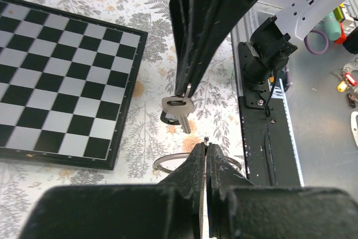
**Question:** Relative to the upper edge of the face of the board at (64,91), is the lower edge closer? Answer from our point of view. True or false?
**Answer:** true

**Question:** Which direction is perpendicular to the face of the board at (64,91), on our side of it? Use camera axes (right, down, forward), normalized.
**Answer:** x=0.14, y=-0.42, z=-0.90

